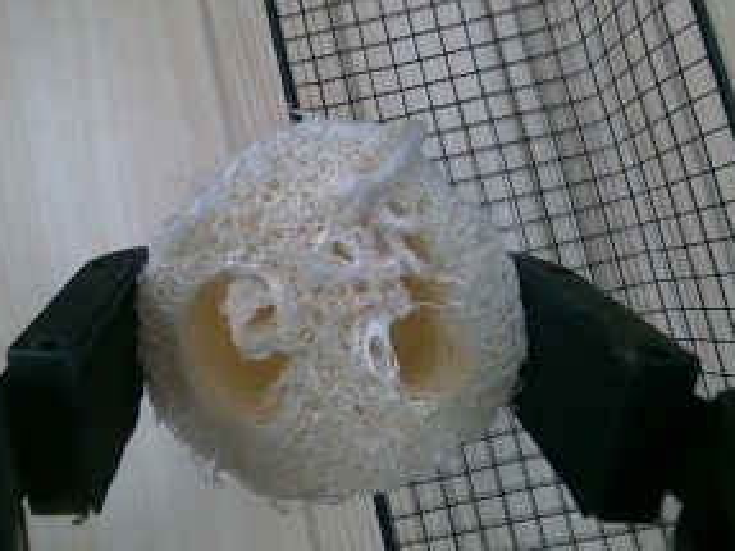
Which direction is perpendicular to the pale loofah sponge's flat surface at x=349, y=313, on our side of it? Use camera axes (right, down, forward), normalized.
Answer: (0.13, 0.21, -0.97)
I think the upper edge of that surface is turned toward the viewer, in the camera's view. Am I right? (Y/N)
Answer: Y
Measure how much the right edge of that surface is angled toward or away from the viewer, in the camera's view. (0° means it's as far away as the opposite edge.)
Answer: 6° away.
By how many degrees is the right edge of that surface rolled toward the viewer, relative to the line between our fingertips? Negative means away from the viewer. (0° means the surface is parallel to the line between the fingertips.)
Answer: 3
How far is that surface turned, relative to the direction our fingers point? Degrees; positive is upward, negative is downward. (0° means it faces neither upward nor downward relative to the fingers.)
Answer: 9
